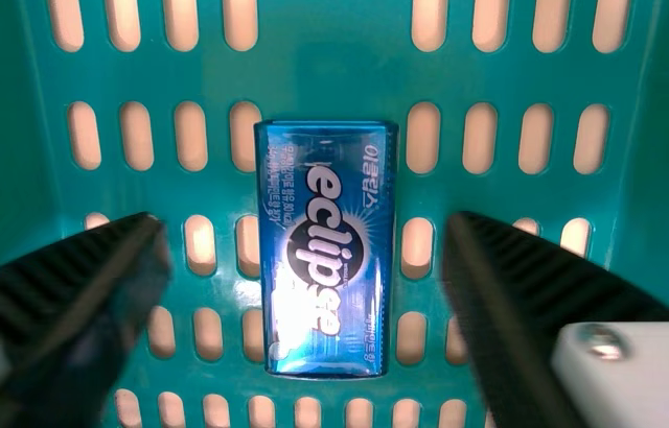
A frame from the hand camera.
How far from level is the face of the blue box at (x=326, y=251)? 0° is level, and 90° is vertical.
3 degrees.

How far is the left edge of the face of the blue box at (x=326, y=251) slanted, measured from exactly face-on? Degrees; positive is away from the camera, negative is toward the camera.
3

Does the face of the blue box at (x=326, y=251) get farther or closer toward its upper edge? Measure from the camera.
Closer.

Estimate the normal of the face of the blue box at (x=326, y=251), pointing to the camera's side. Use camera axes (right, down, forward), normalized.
x=-0.02, y=0.26, z=-0.97

